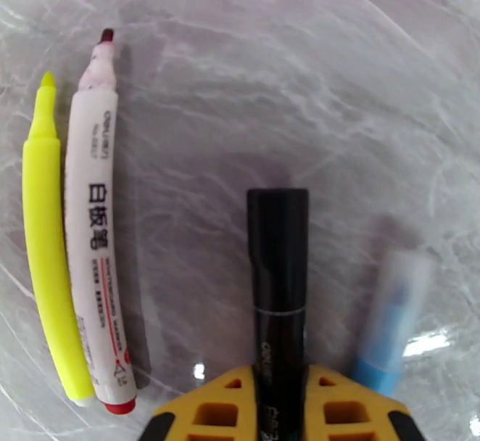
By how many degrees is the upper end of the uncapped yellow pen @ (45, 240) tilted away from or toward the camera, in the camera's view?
6 deg toward

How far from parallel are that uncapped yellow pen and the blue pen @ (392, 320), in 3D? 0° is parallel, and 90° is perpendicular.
11 deg

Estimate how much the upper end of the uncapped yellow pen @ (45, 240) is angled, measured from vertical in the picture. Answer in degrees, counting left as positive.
5

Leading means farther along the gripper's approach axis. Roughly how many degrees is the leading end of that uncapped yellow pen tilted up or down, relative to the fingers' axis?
67 deg up

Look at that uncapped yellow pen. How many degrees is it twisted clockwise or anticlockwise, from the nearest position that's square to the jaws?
2 deg anticlockwise

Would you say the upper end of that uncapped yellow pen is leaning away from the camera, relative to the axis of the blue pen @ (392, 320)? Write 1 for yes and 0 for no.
1

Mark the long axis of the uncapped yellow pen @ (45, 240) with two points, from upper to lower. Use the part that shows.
(56, 72) and (84, 404)

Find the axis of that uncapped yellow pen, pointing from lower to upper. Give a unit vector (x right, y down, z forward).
x=-0.03, y=-1.00, z=-0.06

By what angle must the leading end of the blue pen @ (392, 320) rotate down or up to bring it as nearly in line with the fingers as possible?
Turn it 69 deg down

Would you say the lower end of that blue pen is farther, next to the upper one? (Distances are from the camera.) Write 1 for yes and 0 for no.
1

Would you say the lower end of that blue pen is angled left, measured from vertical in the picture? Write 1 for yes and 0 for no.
1

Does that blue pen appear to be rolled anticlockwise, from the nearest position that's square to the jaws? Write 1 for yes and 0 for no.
0

